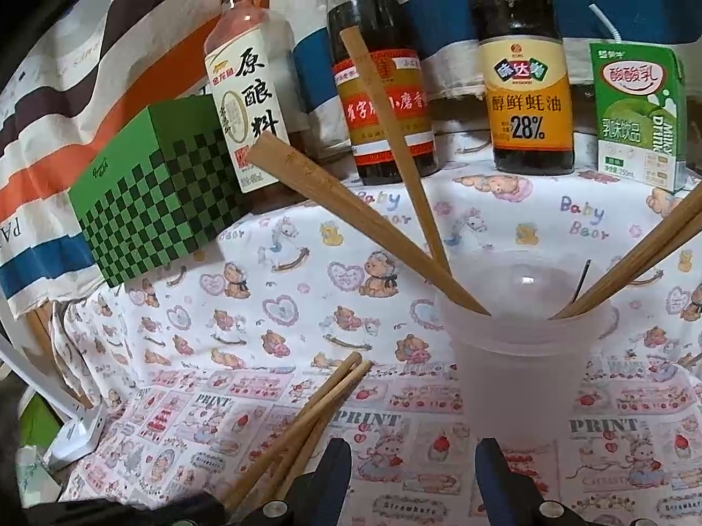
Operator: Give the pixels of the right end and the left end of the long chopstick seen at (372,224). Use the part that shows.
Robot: (485,316) and (254,143)
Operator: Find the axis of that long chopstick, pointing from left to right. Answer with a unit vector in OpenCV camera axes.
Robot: x=0.78, y=0.54, z=0.32
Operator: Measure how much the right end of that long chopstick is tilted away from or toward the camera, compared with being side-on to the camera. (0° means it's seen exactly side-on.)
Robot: 21 deg away from the camera
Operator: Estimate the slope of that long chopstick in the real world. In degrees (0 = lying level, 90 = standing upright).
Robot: 52 deg
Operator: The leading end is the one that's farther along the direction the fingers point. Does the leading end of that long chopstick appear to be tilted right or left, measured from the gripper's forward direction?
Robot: right
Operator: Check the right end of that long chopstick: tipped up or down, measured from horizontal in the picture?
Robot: down
